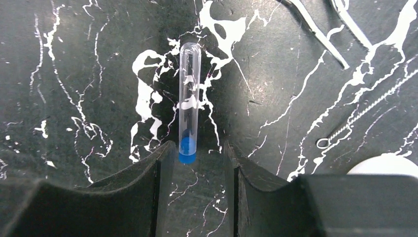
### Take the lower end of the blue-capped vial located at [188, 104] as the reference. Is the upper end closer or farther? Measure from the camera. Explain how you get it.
Ends: upper [190, 42]; lower [186, 163]
Axis, lower to upper (right, down, forward): (0.07, -0.90, -0.43)
Result: Closer

